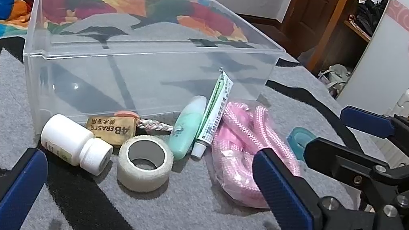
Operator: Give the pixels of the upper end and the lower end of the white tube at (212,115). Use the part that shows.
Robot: (228,72) and (195,158)
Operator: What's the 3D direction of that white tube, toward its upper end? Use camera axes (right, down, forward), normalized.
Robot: [0.34, -0.88, 0.33]
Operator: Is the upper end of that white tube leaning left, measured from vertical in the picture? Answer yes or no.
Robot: no
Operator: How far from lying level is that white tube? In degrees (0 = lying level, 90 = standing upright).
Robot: 32°
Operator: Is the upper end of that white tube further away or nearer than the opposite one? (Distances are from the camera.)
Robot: further away
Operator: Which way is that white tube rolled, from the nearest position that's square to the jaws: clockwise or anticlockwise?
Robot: clockwise
